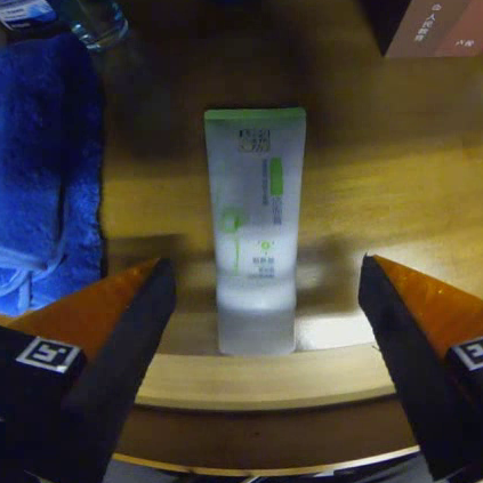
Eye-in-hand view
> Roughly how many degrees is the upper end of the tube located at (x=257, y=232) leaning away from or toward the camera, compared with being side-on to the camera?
3 deg away from the camera
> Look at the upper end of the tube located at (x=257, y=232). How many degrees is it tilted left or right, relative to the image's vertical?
1 deg right
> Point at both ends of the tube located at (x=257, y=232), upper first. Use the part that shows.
(x=259, y=106) and (x=257, y=355)
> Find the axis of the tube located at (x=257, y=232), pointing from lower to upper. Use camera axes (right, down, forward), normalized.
[0.02, -1.00, 0.01]
